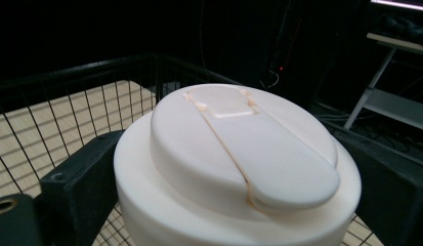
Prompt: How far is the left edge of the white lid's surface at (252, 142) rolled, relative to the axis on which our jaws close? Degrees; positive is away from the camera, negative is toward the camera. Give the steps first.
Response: Normal (right, down, forward): (0.09, -0.80, -0.60)
Line between the fingertips: (1.00, 0.01, 0.03)
Result: -4

